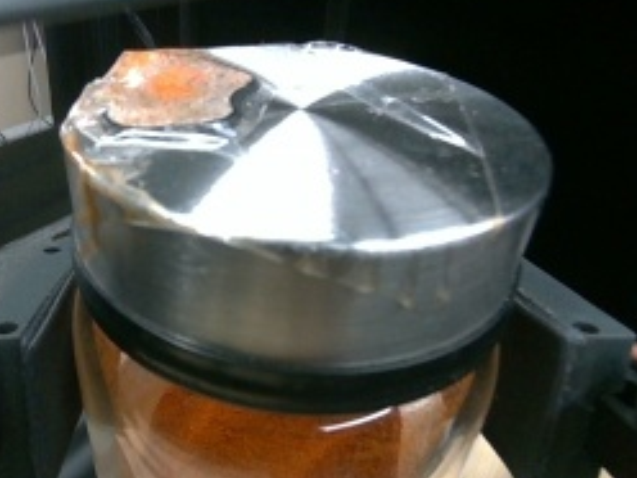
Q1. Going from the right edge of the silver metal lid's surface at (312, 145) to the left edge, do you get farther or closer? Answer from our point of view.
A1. Closer.

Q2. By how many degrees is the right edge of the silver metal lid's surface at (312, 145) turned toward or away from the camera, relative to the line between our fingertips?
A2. Away by 2°.

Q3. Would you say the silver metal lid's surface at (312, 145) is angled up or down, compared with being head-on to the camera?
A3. Up.

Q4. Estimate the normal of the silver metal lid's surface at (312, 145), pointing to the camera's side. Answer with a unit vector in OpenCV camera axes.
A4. (0.15, -0.77, -0.62)

